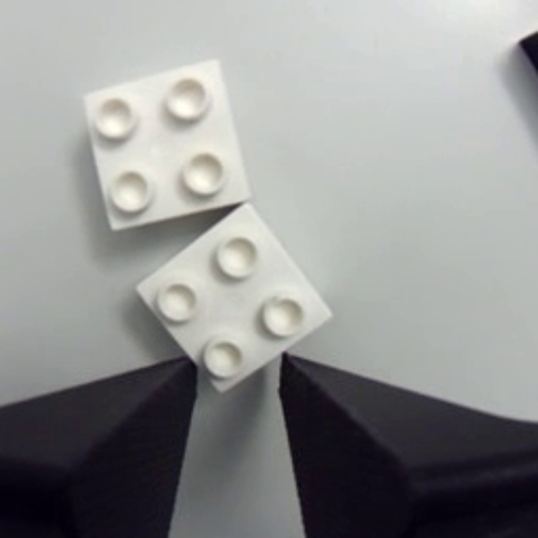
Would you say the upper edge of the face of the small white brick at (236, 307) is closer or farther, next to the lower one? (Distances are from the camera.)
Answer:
closer
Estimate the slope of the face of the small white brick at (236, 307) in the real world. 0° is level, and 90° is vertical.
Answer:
0 degrees
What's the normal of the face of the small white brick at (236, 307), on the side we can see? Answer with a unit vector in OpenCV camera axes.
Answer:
x=0.02, y=0.17, z=-0.98
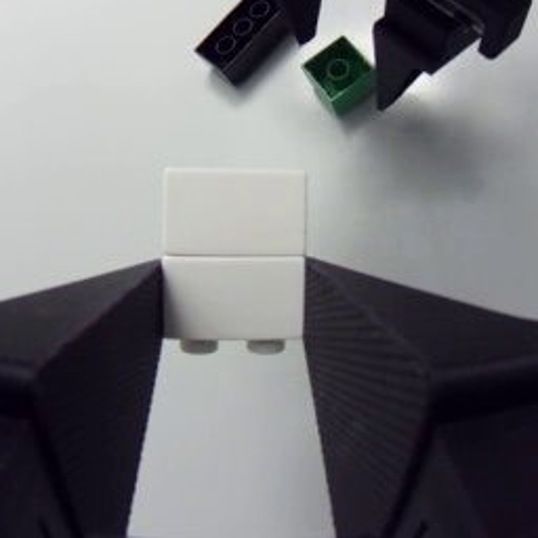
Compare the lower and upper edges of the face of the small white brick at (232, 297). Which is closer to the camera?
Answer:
upper
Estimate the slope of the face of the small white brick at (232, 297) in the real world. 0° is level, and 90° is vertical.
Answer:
28 degrees
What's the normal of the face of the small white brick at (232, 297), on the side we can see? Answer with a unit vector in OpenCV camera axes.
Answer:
x=0.08, y=0.14, z=-0.99
